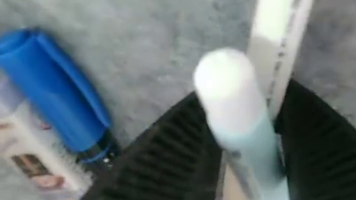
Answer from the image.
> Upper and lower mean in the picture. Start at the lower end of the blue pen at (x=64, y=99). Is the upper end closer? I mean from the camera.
yes
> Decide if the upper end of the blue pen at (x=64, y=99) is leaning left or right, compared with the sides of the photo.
left
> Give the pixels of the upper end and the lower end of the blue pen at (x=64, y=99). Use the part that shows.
(x=16, y=28) and (x=110, y=166)
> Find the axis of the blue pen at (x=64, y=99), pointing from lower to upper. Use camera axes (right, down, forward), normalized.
(-0.34, -0.72, -0.61)
